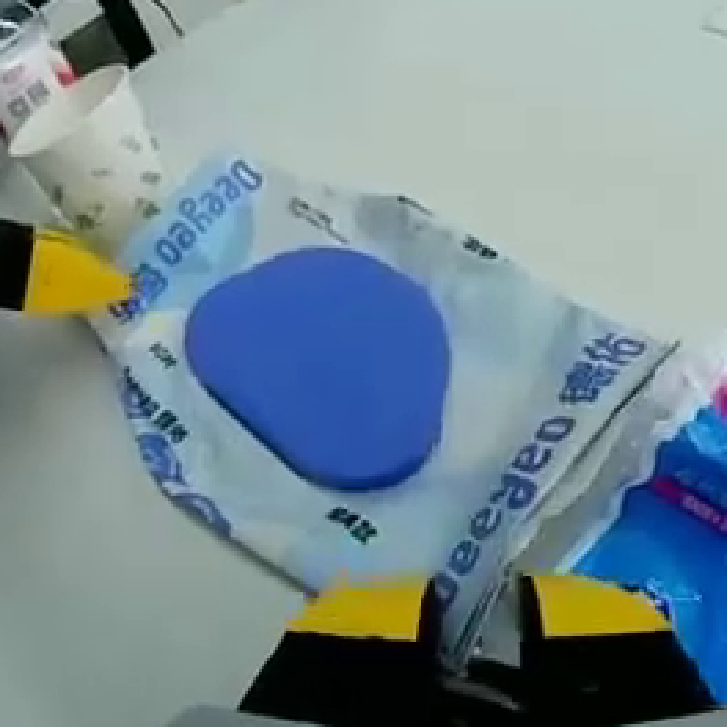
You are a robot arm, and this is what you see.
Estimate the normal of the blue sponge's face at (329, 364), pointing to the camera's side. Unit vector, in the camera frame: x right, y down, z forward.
[-0.33, -0.51, -0.80]
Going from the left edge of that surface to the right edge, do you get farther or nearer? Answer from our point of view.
nearer
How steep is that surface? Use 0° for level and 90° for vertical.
4°
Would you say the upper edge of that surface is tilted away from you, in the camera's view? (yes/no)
yes
